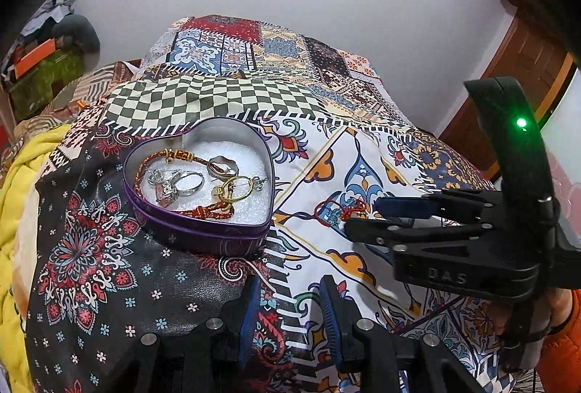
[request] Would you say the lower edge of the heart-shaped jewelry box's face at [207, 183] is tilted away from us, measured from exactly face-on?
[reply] no
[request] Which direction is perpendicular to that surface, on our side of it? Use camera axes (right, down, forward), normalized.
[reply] x=0.32, y=-0.60, z=-0.73
